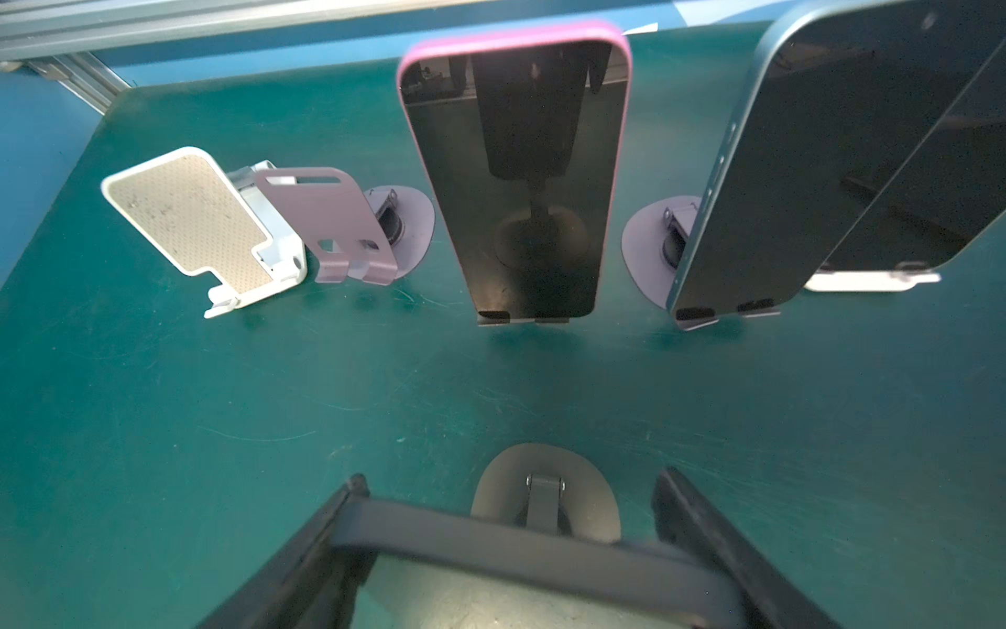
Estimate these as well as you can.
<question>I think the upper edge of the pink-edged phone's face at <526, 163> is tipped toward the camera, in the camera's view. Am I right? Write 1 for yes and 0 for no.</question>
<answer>1</answer>
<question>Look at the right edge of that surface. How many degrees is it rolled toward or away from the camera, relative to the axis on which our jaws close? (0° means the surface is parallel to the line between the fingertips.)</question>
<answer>3° toward</answer>
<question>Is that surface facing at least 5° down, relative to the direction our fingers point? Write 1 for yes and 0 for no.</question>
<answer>1</answer>
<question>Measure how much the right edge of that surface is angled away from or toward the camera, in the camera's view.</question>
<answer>0°</answer>
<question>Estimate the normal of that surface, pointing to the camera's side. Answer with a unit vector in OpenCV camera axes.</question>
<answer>(-0.04, 0.86, -0.50)</answer>
